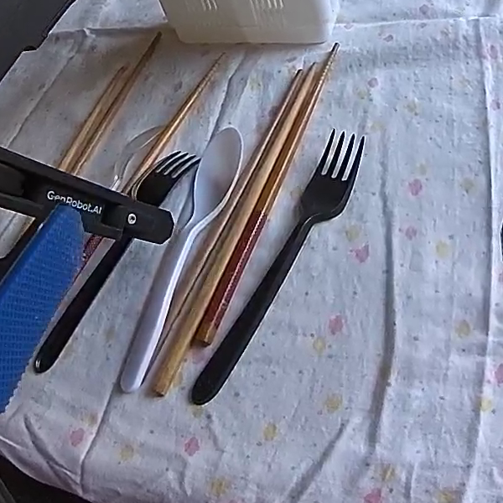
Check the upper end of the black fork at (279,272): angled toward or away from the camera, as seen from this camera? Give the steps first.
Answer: Ends: upper (359,135); lower (194,403)
Axis, lower to upper (right, down, forward): x=0.51, y=-0.81, z=0.28
Result: away from the camera
